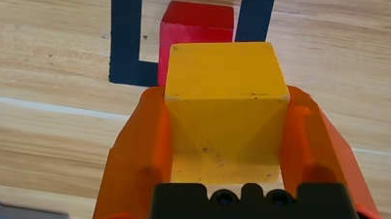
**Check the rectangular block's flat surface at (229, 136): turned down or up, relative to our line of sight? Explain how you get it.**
Normal (right, down, forward): x=-0.04, y=0.63, z=-0.78
Result: Down

